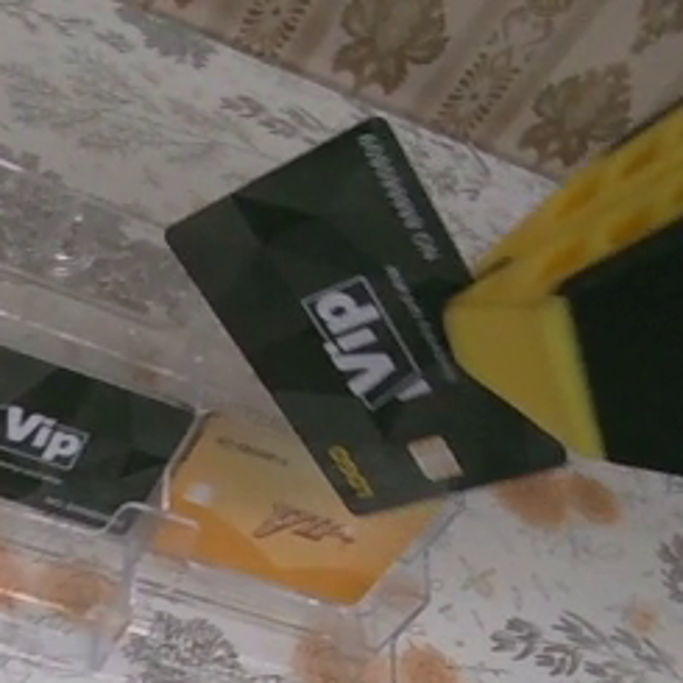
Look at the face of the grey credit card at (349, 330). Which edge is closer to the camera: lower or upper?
Upper.
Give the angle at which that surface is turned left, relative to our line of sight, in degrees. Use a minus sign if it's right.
20
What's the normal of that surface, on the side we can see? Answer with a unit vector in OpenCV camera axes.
[-0.30, 0.54, -0.79]
